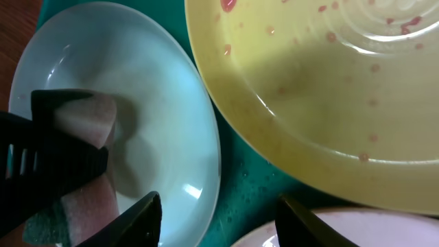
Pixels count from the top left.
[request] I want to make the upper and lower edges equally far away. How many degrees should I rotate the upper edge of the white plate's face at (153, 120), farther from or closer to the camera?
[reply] turn it 7 degrees farther from the camera
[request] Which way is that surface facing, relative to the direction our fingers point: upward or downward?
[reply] upward
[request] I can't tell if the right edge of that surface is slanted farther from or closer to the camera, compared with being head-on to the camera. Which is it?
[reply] closer to the camera
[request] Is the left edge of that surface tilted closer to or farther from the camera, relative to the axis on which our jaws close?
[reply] farther from the camera
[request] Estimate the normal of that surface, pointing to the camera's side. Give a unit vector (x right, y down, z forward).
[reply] [-0.36, 0.11, -0.93]
